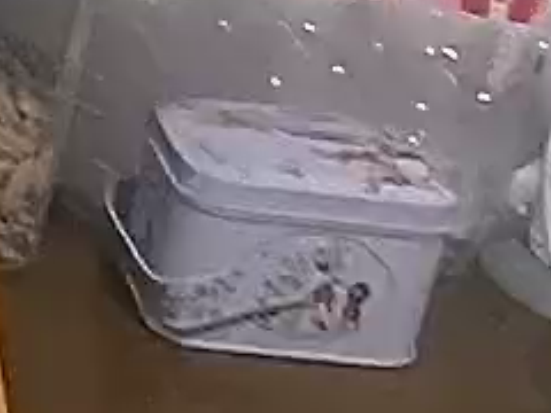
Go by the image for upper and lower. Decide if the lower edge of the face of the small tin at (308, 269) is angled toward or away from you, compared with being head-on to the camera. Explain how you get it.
Normal (right, down, forward): [0.32, 0.36, -0.88]
Result: Away.
